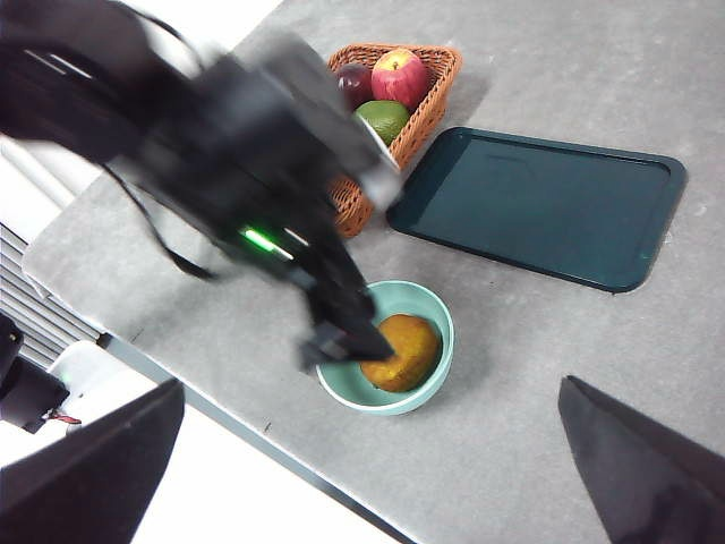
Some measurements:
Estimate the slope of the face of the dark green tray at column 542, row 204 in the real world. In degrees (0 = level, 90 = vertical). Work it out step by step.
Normal (right, down, forward): x=-0.32, y=-0.57, z=-0.75
Up: x=-0.32, y=-0.56, z=-0.76
Result: 1 degree.
